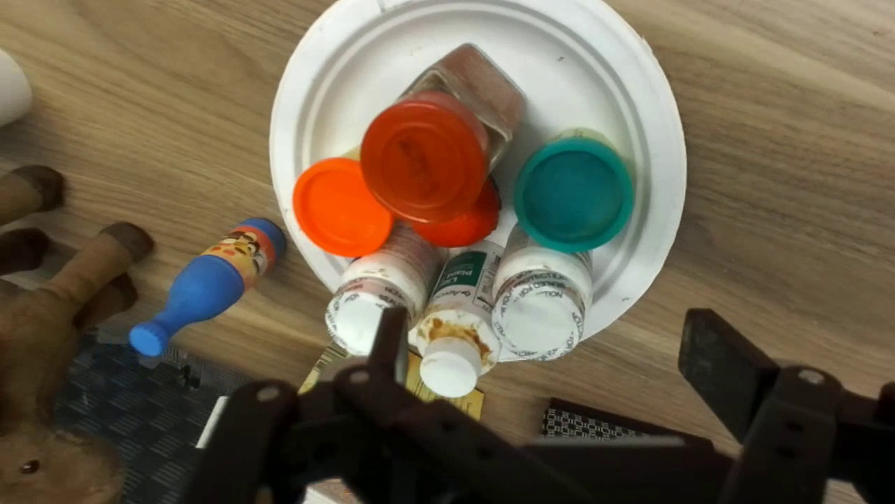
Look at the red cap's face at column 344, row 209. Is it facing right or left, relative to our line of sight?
left
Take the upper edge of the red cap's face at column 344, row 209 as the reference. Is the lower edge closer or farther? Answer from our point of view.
farther
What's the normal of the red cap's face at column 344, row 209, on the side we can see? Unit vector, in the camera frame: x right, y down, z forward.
x=-0.26, y=0.46, z=-0.85
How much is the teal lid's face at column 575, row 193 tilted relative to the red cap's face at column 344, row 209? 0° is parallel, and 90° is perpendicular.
4 deg
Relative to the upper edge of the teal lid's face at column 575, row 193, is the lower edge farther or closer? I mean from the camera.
farther
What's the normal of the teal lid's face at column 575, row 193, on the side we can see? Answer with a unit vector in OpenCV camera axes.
x=-0.23, y=0.41, z=-0.88
